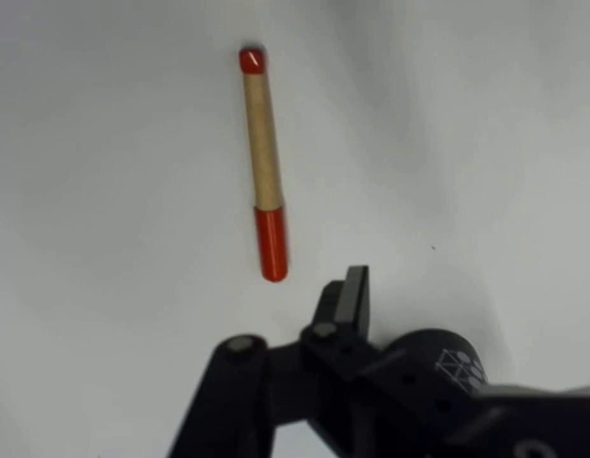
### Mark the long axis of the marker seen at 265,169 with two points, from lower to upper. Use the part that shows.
275,282 and 254,48

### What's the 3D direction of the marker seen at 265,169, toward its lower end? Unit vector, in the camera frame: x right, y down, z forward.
[0.07, 0.93, 0.35]

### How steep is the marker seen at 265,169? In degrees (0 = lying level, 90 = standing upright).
4°

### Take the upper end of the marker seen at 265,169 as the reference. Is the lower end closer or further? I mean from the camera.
further

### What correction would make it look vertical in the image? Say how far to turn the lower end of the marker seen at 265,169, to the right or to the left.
turn it 5° to the left

